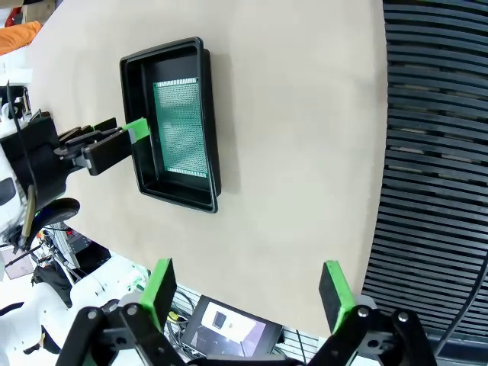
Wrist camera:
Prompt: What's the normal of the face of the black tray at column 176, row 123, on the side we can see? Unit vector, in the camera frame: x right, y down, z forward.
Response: (-0.51, 0.36, -0.78)

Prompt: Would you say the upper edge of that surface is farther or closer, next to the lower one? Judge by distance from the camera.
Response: closer

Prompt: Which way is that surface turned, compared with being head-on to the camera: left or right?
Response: left

